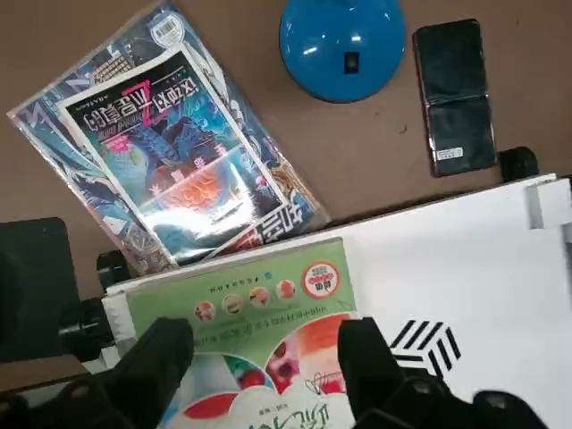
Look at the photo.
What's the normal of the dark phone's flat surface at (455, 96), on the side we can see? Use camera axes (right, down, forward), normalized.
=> x=0.02, y=0.08, z=-1.00
